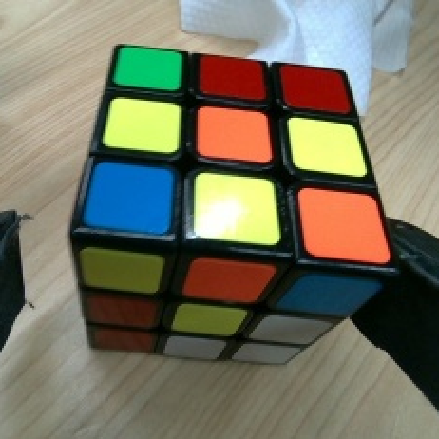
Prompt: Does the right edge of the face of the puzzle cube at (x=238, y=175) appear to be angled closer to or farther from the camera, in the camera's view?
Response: Farther.

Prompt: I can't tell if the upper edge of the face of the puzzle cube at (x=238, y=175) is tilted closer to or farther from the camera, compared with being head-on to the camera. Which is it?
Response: Farther.

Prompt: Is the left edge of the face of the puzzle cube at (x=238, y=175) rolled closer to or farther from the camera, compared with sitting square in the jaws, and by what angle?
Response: Closer by 5°.

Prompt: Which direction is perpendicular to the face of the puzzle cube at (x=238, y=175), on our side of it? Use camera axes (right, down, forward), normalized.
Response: x=0.25, y=-0.52, z=-0.82

